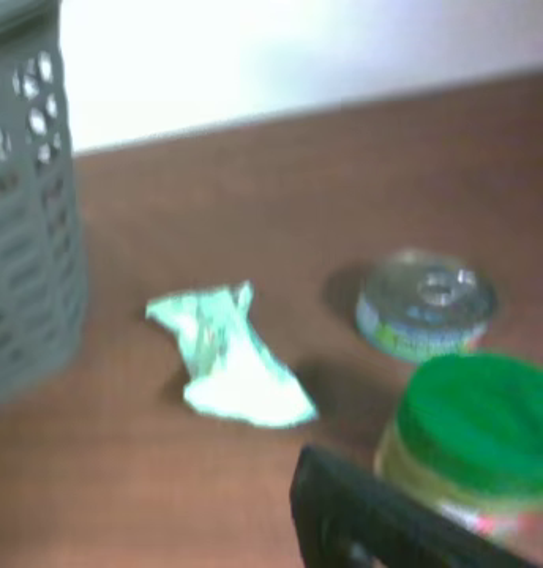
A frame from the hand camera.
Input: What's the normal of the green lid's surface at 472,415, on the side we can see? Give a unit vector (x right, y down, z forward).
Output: [0.05, -0.68, -0.73]
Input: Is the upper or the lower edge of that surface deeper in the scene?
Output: upper
